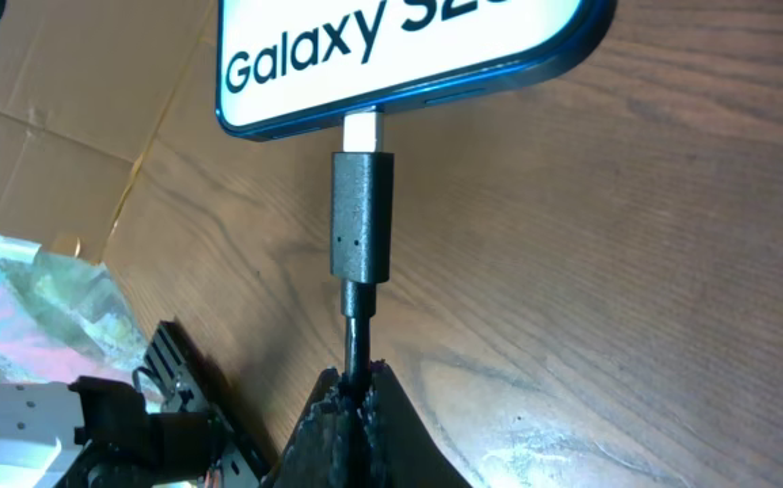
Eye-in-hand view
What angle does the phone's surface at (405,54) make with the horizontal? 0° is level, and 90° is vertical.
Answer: 23°
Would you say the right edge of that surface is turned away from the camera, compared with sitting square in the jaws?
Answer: No
